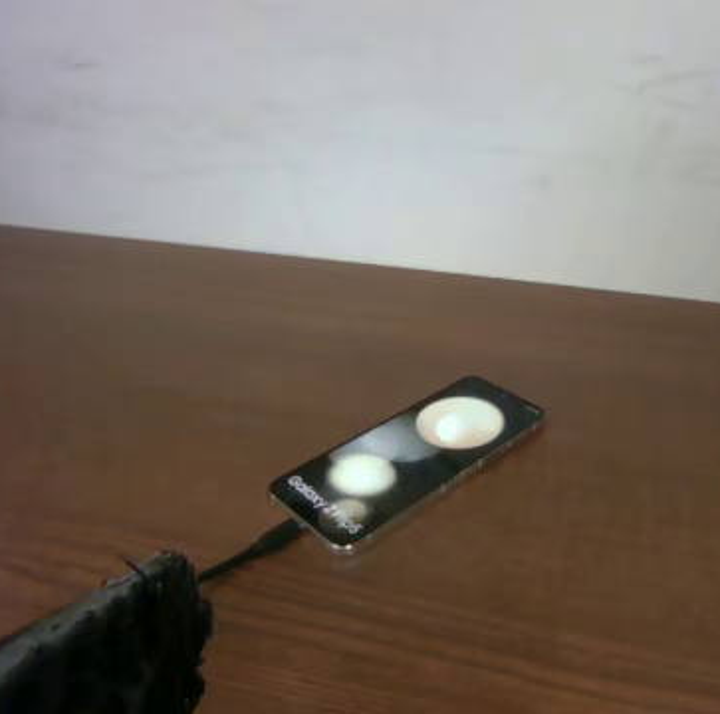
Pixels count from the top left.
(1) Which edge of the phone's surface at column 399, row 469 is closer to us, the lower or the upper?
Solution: Lower.
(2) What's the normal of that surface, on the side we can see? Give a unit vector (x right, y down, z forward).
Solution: x=-0.07, y=-0.87, z=-0.49
